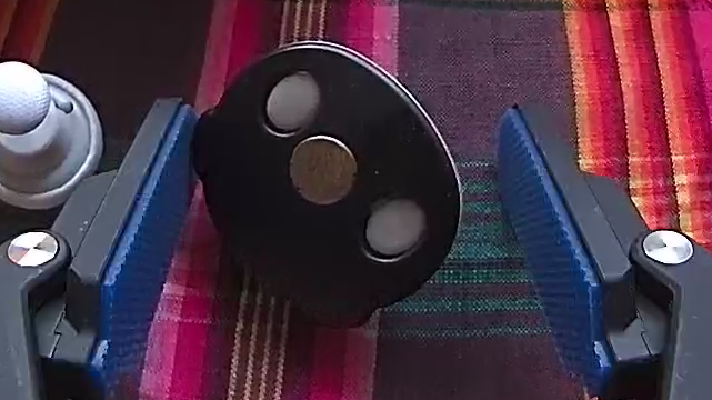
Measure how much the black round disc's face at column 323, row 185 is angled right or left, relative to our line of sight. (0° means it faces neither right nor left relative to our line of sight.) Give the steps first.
Normal (right, down, forward): (-0.21, 0.13, -0.97)
Result: 15° left
